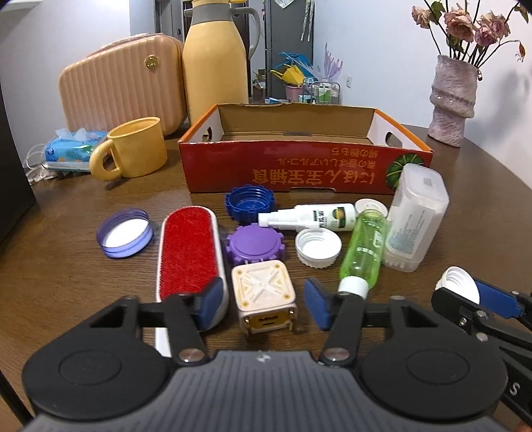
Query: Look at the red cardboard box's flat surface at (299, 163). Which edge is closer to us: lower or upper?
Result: The upper edge.
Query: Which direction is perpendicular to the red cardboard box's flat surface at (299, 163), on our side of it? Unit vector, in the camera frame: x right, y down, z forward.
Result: [-0.03, 0.65, -0.76]
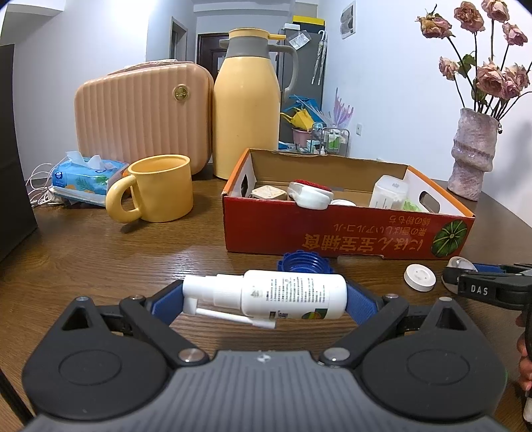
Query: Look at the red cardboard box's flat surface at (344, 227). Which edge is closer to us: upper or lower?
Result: The upper edge.
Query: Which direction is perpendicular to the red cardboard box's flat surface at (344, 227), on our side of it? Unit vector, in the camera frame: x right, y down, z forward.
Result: [-0.05, 0.51, -0.86]
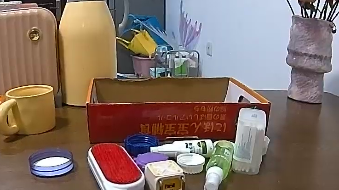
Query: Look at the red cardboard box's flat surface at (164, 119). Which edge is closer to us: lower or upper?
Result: The upper edge.
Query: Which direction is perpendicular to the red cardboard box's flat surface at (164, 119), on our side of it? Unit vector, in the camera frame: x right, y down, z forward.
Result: [0.16, 0.29, -0.94]
